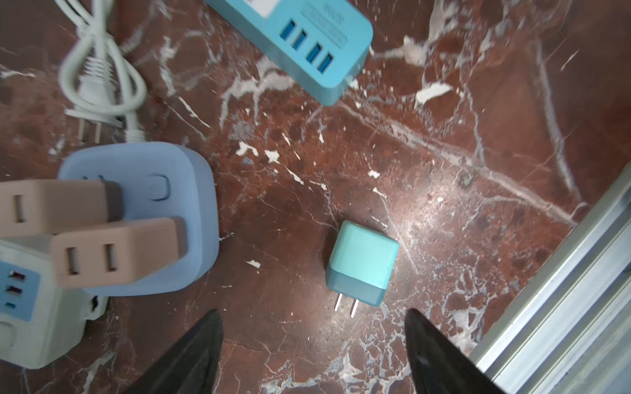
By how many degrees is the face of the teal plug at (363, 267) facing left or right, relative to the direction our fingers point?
Left by 3°
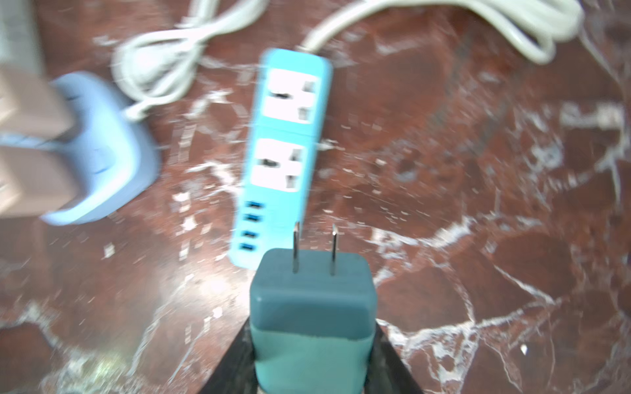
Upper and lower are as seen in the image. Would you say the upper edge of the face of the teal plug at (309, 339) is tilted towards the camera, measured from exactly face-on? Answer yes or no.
Yes
